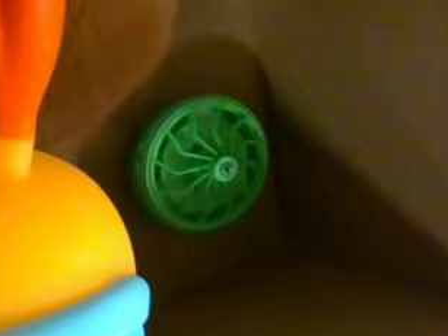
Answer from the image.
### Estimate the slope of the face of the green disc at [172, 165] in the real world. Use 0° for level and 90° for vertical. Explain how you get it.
Normal (right, down, forward): (0.52, 0.08, -0.85)
Up: (0.52, 0.09, -0.85)
Result: 1°

